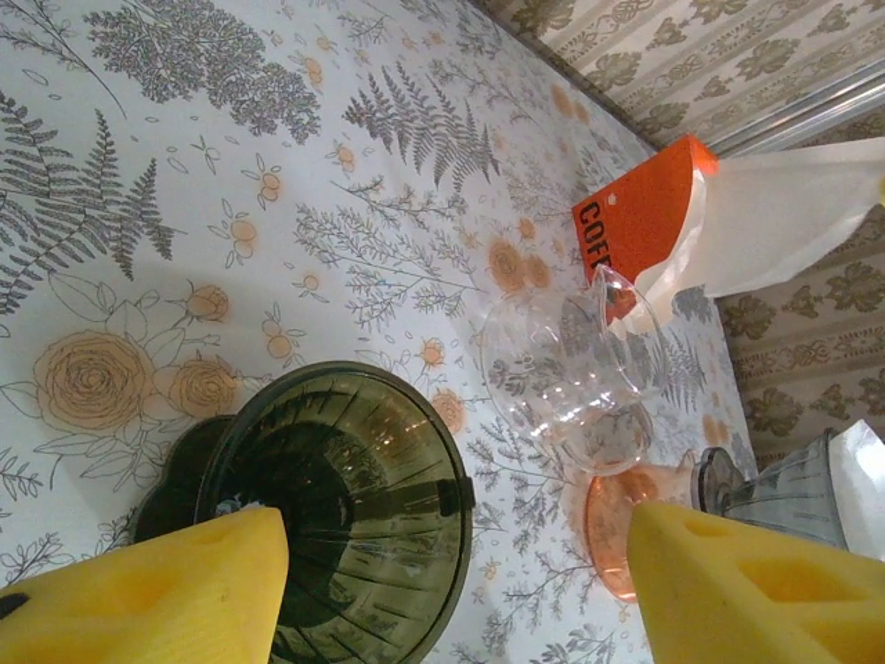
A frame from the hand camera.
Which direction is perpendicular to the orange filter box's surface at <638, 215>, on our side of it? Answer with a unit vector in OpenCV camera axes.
x=-0.82, y=-0.08, z=-0.56
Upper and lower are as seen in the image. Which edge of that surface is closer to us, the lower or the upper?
Lower
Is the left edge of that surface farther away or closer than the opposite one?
Farther away
